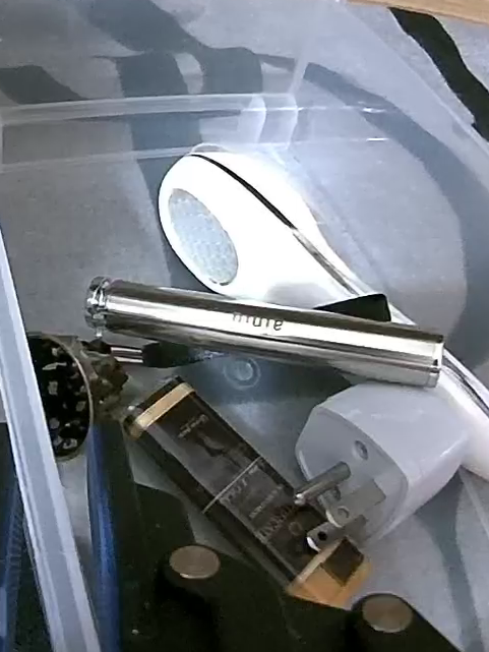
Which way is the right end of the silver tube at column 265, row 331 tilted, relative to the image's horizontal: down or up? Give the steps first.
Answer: Ends: right column 442, row 361; left column 86, row 301
Result: down
